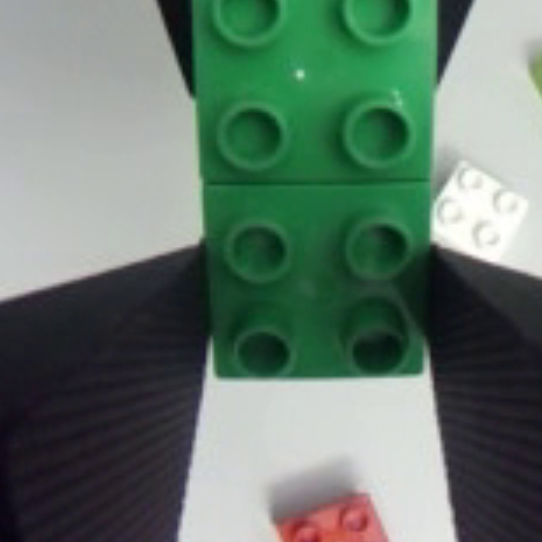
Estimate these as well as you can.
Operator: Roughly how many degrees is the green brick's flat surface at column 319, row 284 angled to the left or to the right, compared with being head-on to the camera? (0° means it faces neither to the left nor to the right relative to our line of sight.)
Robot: 0 degrees
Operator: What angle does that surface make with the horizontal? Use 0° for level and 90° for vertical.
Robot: 42 degrees
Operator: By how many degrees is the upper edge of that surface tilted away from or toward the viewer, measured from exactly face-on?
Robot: 25 degrees toward
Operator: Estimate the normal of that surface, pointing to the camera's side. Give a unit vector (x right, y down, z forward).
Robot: [-0.06, 0.41, -0.91]
